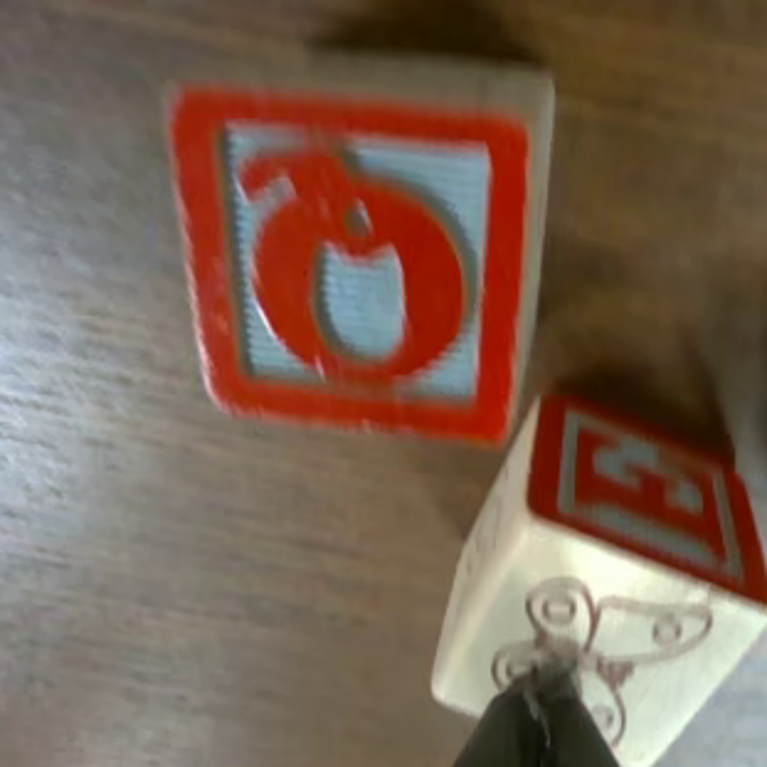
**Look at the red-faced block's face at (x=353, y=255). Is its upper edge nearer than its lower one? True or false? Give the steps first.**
Normal (right, down, forward): (-0.22, 0.47, -0.86)
Result: true

